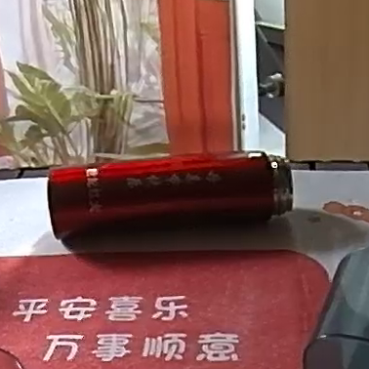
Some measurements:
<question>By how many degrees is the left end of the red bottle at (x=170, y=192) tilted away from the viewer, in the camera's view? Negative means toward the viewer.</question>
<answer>-2</answer>
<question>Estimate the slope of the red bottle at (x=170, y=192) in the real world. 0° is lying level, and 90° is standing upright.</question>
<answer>2 degrees</answer>
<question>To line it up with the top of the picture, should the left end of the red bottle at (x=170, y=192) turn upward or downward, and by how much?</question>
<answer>turn it upward by 4 degrees</answer>
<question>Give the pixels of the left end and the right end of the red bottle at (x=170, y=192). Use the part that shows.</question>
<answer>(x=48, y=203) and (x=291, y=186)</answer>
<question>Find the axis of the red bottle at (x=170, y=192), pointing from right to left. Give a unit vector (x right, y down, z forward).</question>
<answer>[-1.00, 0.07, -0.05]</answer>
